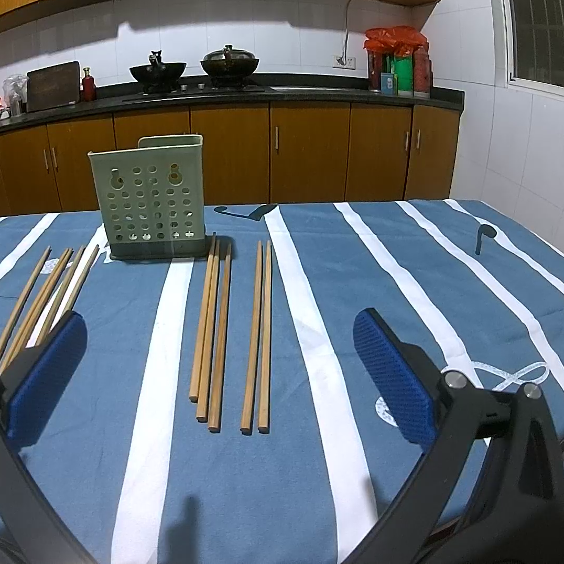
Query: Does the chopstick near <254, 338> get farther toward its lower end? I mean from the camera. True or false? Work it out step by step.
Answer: Ends: lower <245, 434>; upper <260, 240>
Axis, upper to lower (right, down, forward): x=0.03, y=0.60, z=-0.80
Result: false
